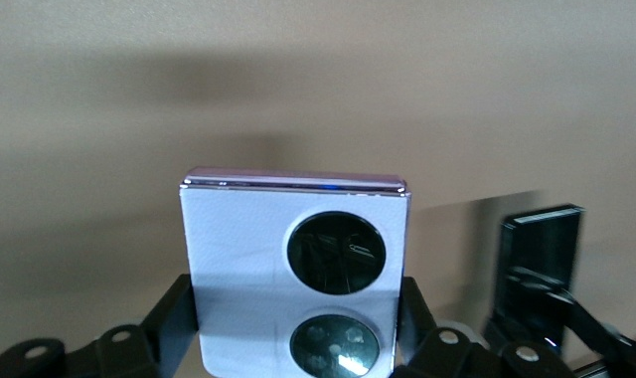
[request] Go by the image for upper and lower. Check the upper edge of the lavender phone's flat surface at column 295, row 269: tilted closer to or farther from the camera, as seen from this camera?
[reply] Closer.
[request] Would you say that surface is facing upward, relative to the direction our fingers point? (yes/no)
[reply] No.
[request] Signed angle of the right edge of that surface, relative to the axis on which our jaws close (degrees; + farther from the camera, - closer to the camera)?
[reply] -7
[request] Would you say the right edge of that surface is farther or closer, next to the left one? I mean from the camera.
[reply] Closer.
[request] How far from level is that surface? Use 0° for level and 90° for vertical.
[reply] 25 deg.
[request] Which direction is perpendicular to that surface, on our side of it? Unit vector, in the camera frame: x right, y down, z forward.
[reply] x=-0.13, y=0.39, z=-0.91
